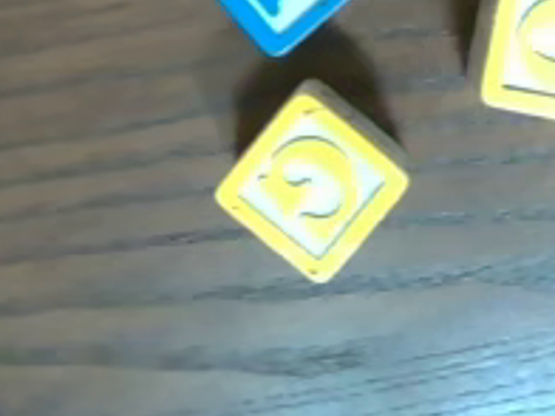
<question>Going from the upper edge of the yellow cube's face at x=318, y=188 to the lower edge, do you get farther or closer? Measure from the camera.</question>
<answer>farther</answer>
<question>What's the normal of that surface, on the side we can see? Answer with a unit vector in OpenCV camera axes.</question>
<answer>[-0.10, 0.25, -0.96]</answer>
